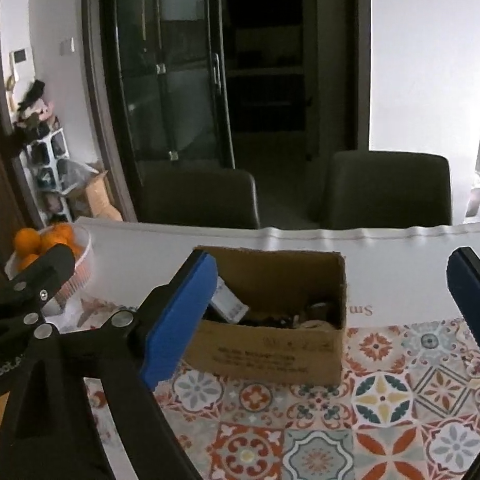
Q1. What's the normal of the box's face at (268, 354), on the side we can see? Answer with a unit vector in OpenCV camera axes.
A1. (-0.28, 0.62, -0.73)

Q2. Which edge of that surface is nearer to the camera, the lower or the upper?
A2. the upper edge

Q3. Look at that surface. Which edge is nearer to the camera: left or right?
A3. the right edge

